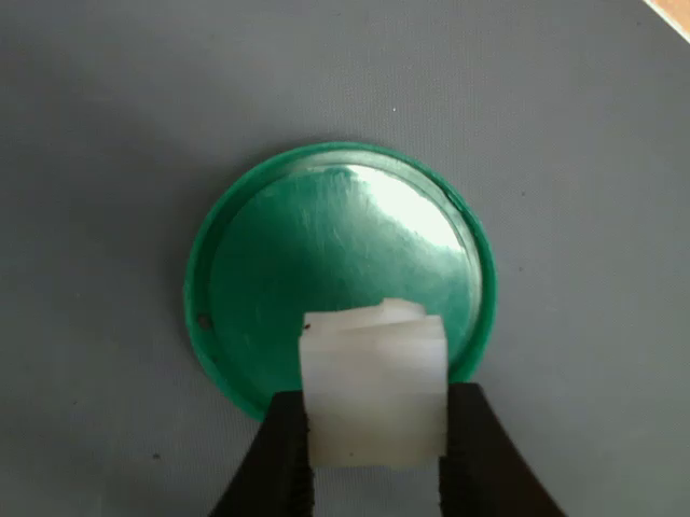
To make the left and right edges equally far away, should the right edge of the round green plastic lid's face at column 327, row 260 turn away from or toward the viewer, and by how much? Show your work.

Normal (right, down, forward): (0.06, 0.22, -0.97)
Result: Turn it toward the viewer by 2 degrees.

